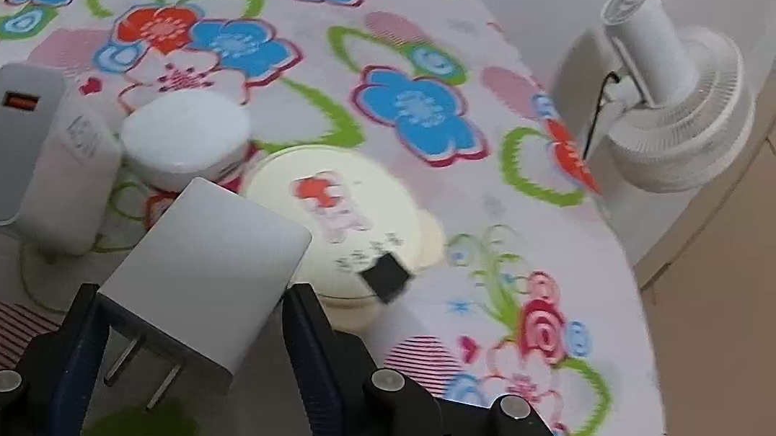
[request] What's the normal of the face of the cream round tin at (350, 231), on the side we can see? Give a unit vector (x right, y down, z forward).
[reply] x=0.33, y=-0.60, z=-0.73
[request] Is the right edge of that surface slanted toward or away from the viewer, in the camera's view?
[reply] away
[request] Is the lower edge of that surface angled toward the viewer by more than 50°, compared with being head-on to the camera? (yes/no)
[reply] no
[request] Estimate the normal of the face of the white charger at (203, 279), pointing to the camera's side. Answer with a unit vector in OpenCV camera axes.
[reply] x=0.35, y=-0.58, z=-0.74
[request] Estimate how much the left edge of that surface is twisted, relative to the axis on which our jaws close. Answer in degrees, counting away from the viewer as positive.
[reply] -1
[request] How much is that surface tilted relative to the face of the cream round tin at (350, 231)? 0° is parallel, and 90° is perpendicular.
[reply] 2°
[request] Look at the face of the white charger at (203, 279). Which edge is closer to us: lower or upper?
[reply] lower
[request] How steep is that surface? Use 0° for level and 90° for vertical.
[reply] 3°
